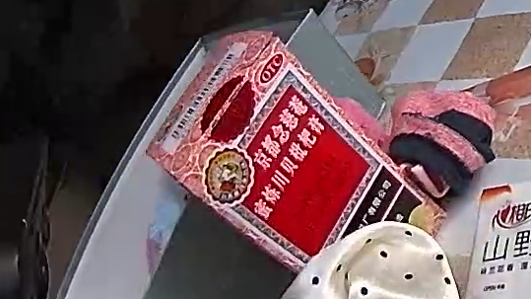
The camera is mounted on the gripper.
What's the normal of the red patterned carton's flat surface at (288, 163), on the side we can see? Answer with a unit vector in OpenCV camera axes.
[0.40, 0.15, -0.91]
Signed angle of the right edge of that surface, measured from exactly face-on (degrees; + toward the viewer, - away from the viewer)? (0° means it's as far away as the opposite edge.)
-26
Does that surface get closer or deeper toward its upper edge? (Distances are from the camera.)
Closer
